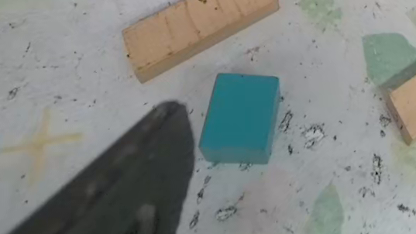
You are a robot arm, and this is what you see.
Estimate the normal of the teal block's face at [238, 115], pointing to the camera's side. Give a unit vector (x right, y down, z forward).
(-0.15, -0.27, -0.95)
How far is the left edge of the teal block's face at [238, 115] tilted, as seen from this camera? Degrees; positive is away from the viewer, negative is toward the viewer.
7
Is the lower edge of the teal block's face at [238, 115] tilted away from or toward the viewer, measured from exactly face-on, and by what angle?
16° toward
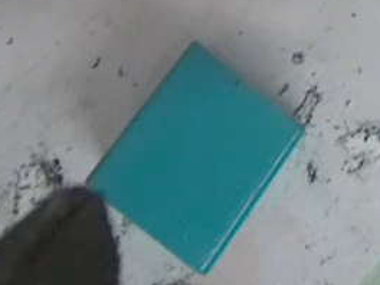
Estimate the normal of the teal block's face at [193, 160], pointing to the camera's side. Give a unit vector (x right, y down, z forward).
(-0.09, 0.08, -0.99)
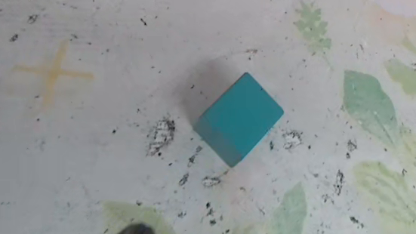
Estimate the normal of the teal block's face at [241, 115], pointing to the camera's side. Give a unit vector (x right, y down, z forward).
(0.14, -0.21, -0.97)
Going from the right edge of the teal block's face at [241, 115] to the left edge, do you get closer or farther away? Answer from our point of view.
closer
